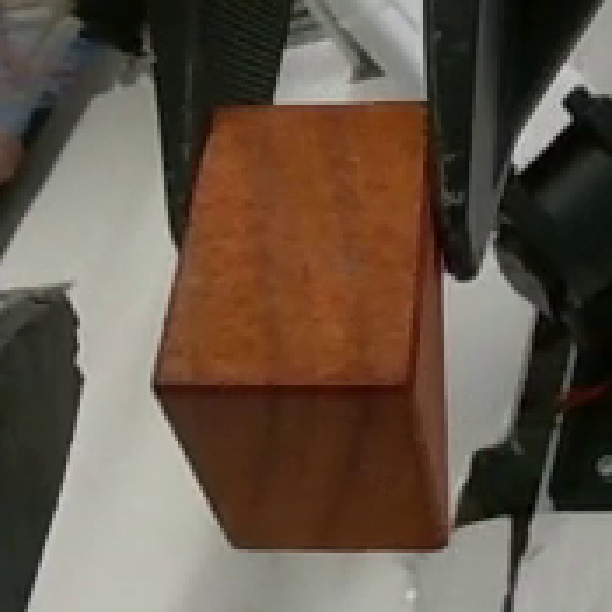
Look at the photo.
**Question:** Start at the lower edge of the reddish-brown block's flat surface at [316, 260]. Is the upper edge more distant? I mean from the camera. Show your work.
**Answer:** Normal (right, down, forward): [-0.21, -0.56, -0.80]
Result: Yes.

